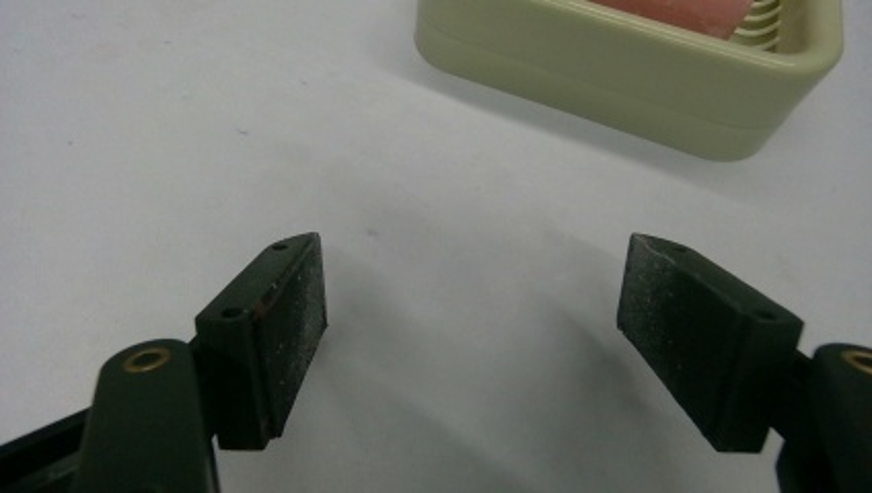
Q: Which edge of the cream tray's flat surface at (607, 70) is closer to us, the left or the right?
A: The right edge
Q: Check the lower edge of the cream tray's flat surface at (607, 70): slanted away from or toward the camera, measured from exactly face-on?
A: Away from the camera
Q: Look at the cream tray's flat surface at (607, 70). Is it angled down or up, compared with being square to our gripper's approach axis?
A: Down
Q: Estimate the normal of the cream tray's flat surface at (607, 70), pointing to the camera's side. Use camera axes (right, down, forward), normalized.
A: x=-0.38, y=0.76, z=-0.53
